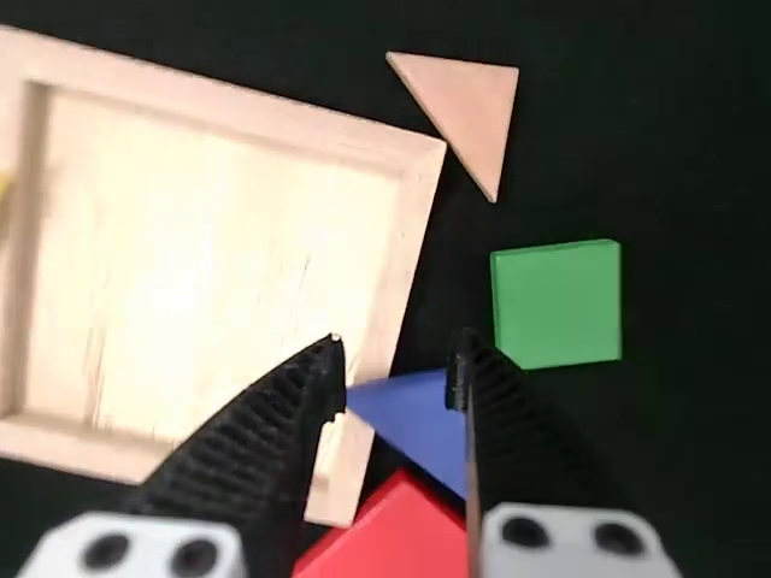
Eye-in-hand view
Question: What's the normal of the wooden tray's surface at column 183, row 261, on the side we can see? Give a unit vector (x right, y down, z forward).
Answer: (0.03, 0.25, -0.97)

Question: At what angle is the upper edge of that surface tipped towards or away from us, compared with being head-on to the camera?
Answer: Towards us by 12 degrees

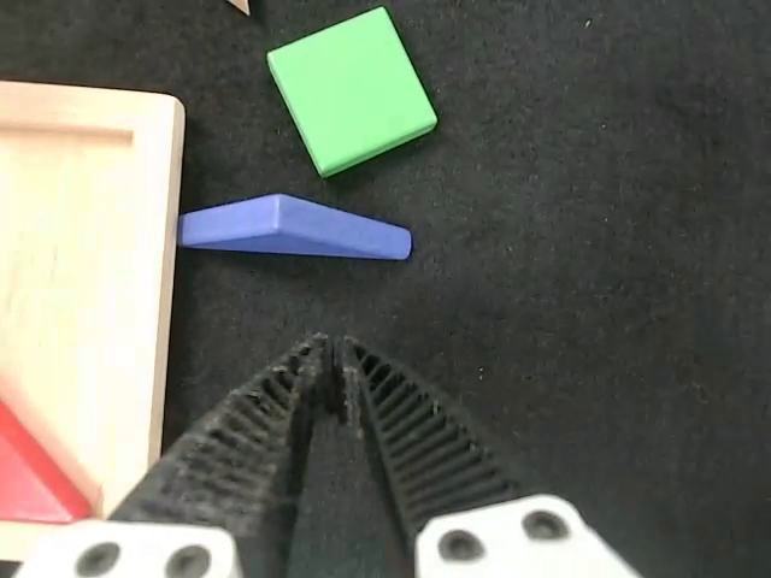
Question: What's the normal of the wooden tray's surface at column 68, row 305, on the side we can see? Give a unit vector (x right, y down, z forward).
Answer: (0.06, -0.05, -1.00)

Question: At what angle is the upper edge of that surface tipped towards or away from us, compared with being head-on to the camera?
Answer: Away from us by 2 degrees

